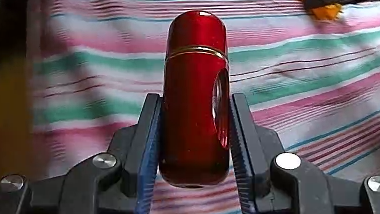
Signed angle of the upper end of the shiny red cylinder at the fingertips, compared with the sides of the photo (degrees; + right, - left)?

0

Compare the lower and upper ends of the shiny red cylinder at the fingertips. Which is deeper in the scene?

Upper

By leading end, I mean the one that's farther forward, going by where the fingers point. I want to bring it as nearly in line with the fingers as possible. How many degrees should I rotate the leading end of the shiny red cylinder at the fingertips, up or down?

Turn it 38° down

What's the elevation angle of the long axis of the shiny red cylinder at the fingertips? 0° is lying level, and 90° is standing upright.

13°

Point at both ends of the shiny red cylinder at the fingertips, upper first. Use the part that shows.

(x=195, y=10) and (x=196, y=187)

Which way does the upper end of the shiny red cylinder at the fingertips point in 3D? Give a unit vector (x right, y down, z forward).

[0.01, -0.94, 0.35]

